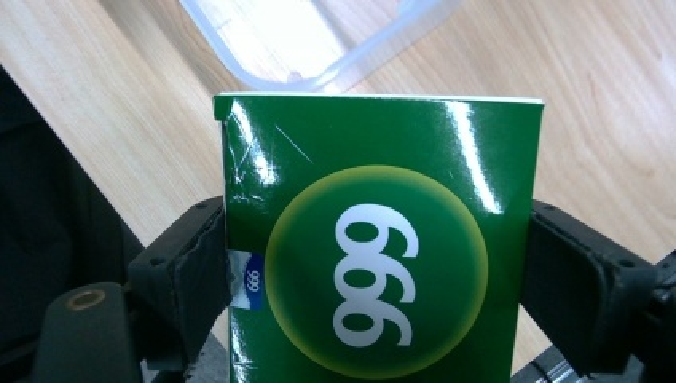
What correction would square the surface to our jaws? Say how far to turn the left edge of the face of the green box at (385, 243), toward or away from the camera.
turn it toward the camera by 3°
